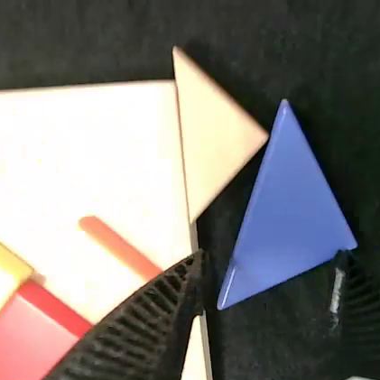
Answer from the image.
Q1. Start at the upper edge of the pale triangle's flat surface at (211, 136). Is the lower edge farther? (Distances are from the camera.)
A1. yep

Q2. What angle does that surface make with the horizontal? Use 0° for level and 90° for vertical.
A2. 3°

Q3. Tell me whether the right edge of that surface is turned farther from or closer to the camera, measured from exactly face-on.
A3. closer

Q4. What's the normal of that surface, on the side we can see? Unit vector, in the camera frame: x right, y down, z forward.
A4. x=-0.22, y=0.30, z=-0.93

